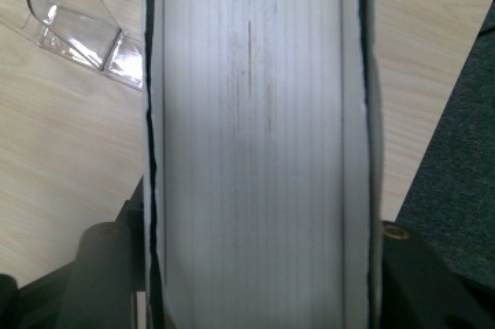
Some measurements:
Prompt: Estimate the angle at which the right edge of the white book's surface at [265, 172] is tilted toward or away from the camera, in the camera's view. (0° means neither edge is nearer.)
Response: Away by 5 deg

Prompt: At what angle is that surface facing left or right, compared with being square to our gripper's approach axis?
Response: Left by 7 deg

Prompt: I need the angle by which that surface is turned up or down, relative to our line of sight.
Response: Down by 3 deg

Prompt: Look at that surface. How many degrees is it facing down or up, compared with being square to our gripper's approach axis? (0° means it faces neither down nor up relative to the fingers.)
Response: Up by 16 deg

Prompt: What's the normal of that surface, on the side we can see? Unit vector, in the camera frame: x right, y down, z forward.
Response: [0.03, 0.03, -1.00]

